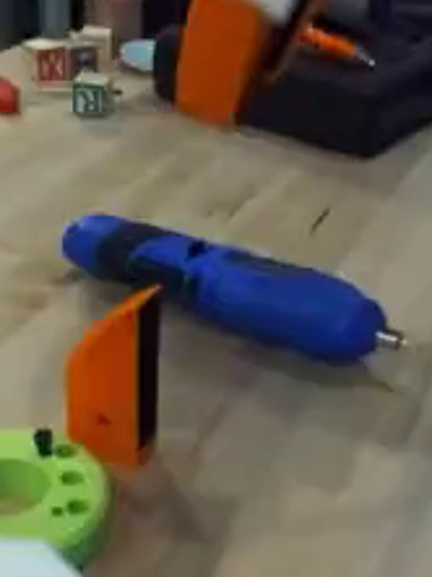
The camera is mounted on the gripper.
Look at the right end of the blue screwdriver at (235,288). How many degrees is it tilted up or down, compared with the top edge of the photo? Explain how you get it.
Ends: right (402,347); left (66,228)
Result: Down by 19°.
